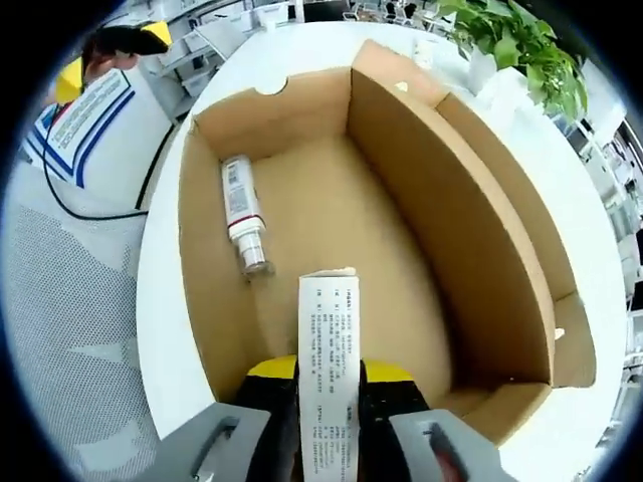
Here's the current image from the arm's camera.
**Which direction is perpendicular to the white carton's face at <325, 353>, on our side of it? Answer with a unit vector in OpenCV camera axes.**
x=-0.07, y=-0.40, z=-0.91

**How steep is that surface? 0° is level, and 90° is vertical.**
1 degree

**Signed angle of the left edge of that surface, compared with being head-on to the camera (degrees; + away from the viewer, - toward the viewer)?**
3

